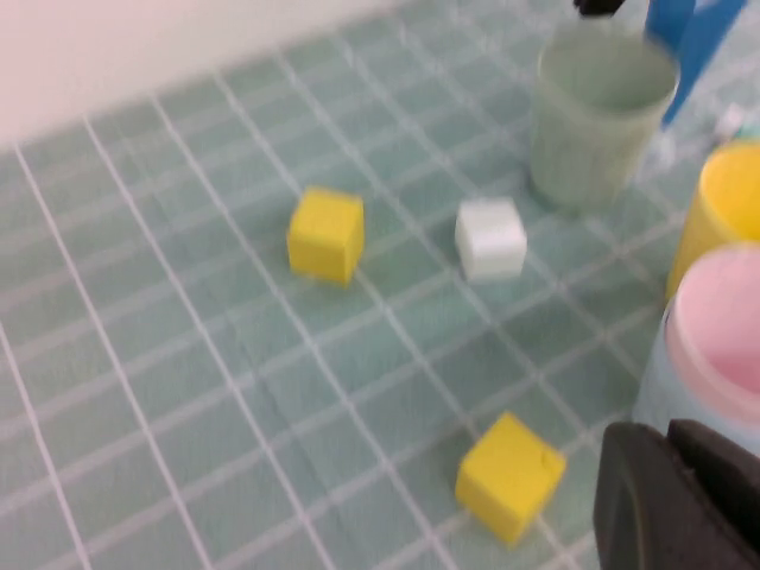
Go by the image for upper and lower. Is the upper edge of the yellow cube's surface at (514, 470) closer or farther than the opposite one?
farther
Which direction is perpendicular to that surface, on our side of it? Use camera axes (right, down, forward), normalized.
[-0.02, -0.59, -0.81]
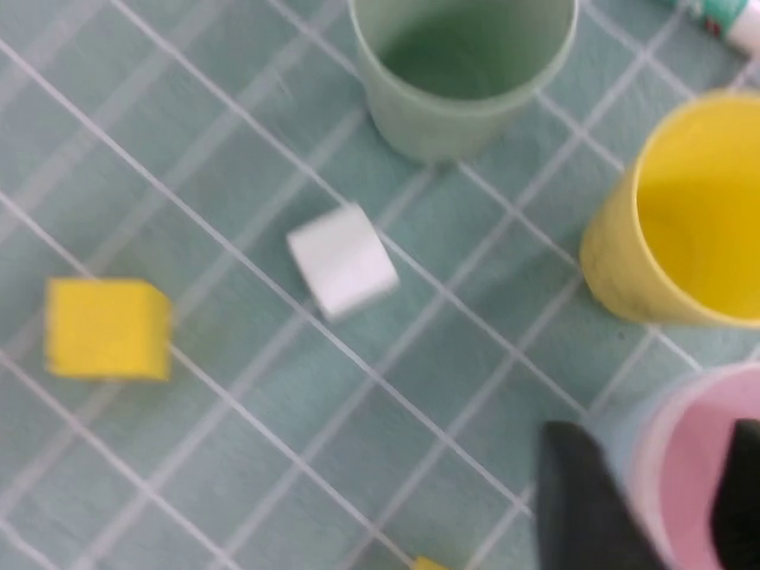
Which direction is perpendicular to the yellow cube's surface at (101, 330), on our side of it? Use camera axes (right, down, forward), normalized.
[0.03, -0.19, -0.98]
